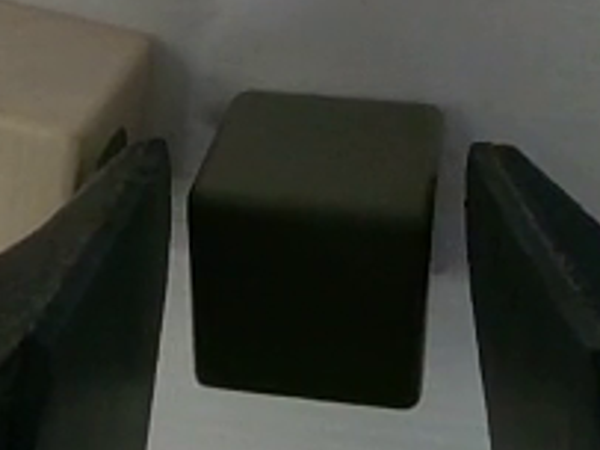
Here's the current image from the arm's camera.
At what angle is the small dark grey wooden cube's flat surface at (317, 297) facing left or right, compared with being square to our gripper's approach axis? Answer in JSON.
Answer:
{"direction": "left", "degrees": 7}
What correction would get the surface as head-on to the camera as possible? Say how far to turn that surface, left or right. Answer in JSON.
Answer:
{"turn": "right", "degrees": 8}
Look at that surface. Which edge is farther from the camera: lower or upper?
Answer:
the lower edge
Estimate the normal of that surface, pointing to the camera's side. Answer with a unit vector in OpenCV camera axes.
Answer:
[-0.13, 0.52, -0.85]
